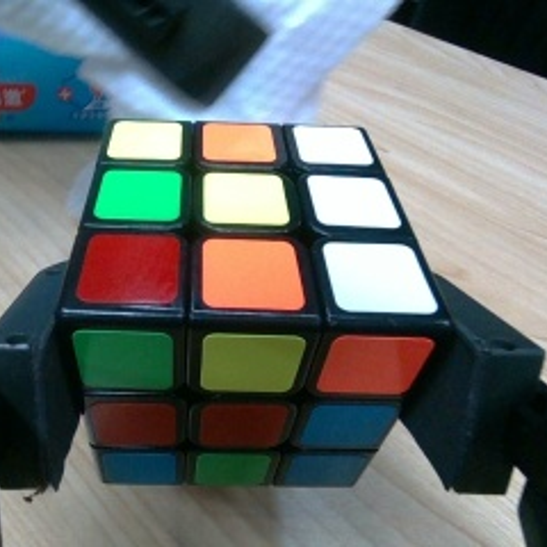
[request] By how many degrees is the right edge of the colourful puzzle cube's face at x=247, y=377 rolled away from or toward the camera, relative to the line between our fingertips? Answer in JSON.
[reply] {"direction": "none", "degrees": 0}
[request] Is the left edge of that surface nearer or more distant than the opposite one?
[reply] nearer
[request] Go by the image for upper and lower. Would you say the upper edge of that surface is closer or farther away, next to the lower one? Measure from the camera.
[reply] closer
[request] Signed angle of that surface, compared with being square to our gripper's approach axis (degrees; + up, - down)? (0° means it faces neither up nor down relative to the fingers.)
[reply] -21
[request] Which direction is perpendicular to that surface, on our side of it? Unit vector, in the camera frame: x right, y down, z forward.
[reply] (0.15, 0.62, -0.77)
